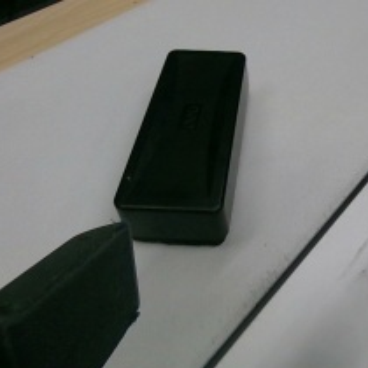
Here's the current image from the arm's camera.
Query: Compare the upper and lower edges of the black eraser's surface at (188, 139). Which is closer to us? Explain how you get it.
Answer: Normal (right, down, forward): (-0.21, -0.60, -0.77)
Result: Lower.
